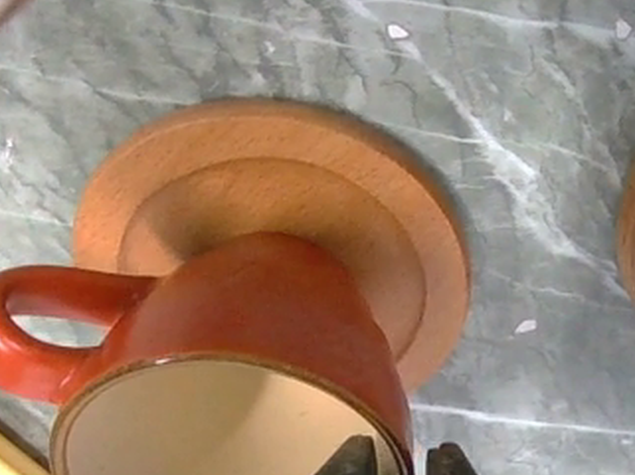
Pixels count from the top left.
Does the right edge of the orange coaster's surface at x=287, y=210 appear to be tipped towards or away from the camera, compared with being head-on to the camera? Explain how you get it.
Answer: Normal (right, down, forward): (-0.11, 0.57, -0.81)
Result: Towards the camera
